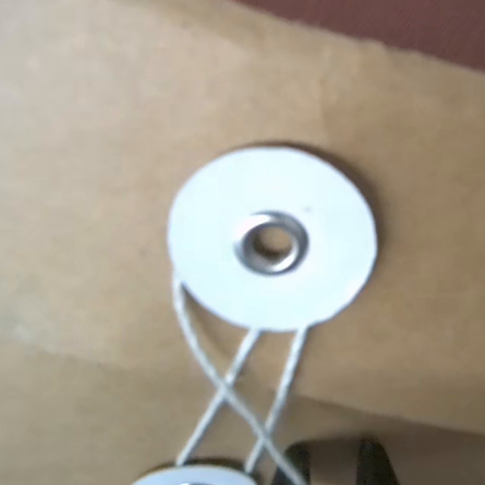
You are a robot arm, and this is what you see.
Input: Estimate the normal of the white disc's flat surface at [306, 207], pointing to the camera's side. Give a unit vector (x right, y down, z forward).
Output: x=-0.16, y=0.54, z=-0.83
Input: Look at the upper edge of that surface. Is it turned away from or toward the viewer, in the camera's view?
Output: toward the viewer
